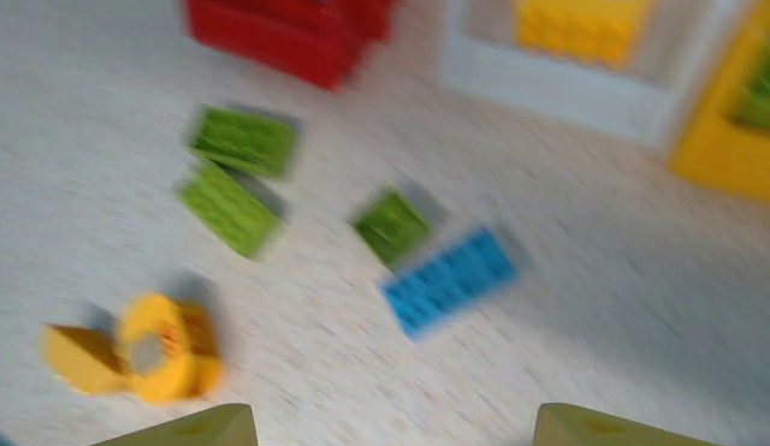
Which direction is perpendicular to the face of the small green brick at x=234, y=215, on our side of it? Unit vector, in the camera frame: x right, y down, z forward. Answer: x=-0.24, y=-0.28, z=-0.93
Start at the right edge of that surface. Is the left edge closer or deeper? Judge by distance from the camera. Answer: deeper
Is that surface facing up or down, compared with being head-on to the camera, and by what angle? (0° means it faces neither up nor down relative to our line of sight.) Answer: up by 19 deg
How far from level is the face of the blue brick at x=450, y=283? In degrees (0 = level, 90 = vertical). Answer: 2 deg
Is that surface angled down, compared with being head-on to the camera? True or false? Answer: false
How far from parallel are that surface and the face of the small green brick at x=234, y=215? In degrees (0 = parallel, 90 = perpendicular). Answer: 3 deg
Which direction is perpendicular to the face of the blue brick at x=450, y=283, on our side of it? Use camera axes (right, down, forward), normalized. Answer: x=-0.26, y=-0.32, z=-0.91
